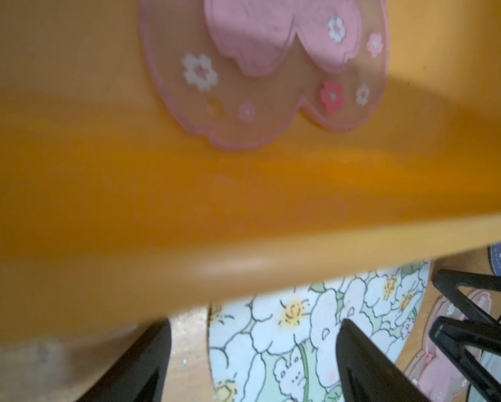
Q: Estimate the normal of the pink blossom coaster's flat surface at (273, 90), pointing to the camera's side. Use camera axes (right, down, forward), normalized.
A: (0.44, 0.22, -0.87)
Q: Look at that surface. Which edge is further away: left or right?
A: Right.
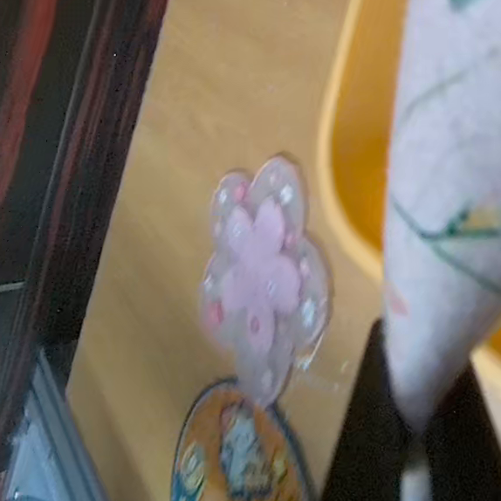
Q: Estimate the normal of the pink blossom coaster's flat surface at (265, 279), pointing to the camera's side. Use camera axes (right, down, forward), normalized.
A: (-0.82, 0.07, -0.57)
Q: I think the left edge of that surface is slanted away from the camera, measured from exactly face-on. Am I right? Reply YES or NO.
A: YES
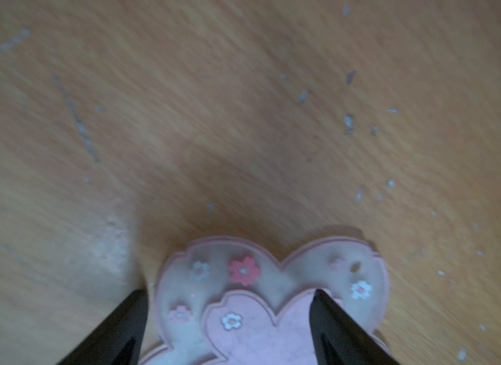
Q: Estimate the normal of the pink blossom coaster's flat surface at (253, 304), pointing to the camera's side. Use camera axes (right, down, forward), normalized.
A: (0.25, 0.15, -0.96)
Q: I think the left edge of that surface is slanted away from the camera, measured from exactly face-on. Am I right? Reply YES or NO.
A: NO
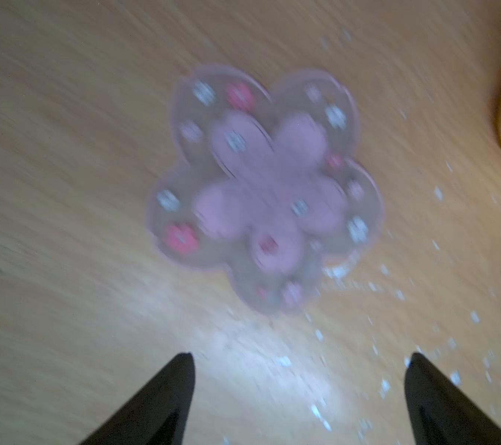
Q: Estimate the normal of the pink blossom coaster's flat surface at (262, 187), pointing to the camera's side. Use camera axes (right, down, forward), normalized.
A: (0.05, 0.08, -1.00)
